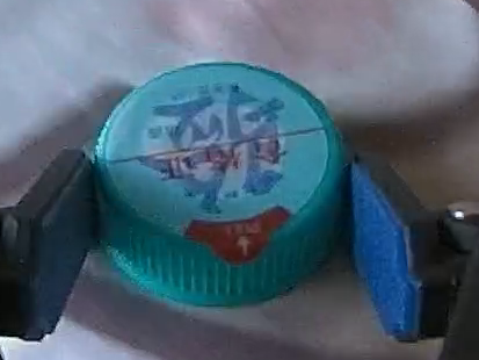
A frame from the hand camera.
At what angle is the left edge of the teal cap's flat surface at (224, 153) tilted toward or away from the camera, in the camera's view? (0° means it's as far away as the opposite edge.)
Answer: 1 degree away from the camera
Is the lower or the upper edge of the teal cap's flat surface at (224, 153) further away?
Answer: the upper edge
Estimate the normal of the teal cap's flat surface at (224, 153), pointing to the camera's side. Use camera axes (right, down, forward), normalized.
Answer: x=0.00, y=-0.44, z=-0.90
